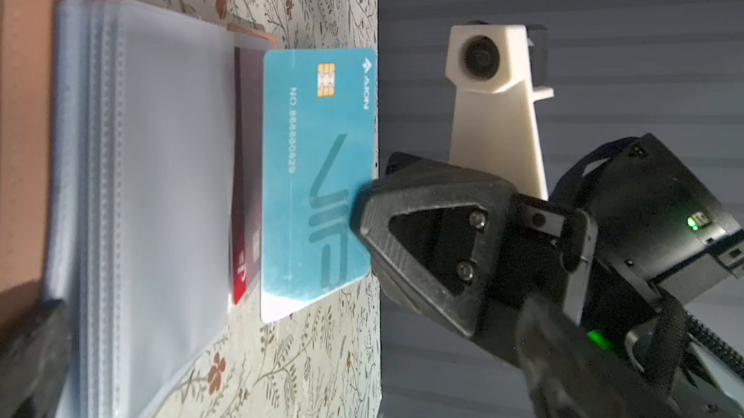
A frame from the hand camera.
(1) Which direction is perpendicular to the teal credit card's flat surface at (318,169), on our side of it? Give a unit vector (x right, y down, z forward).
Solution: [0.73, 0.25, -0.64]
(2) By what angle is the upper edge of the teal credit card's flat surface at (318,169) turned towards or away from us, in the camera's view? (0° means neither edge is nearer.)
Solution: towards by 16 degrees
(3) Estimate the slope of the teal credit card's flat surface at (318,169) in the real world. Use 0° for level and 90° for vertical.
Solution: 36 degrees
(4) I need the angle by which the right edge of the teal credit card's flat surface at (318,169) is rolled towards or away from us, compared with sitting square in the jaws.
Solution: away by 36 degrees
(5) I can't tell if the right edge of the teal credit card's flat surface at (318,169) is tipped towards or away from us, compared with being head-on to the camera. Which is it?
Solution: away
